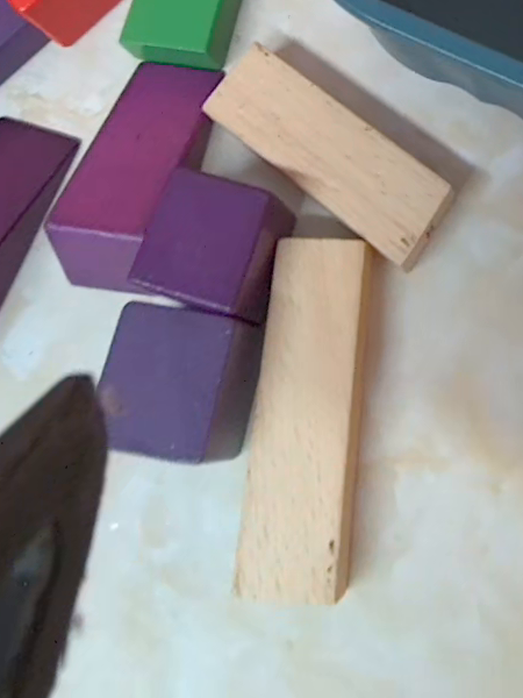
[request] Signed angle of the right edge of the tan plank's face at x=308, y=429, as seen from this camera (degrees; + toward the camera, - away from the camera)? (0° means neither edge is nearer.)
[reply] 13
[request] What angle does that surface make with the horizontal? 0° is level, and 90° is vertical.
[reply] 0°
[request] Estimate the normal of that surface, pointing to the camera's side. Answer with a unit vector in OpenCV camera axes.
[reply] x=-0.27, y=-0.08, z=-0.96
